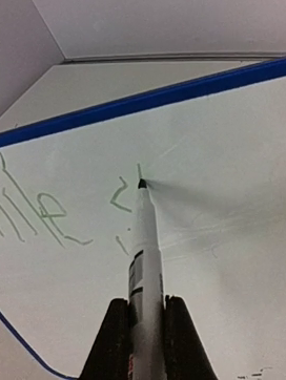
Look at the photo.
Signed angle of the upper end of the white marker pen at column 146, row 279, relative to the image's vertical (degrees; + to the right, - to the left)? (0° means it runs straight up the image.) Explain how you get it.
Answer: Ends: upper column 145, row 178; lower column 146, row 379
Result: 0
